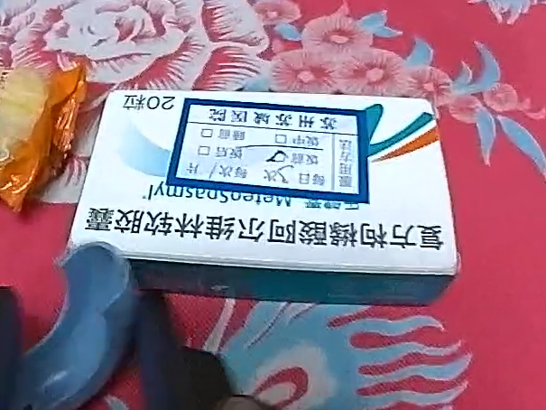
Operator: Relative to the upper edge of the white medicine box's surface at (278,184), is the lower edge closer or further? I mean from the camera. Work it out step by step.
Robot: Normal (right, down, forward): (0.05, -0.51, -0.86)
Result: closer
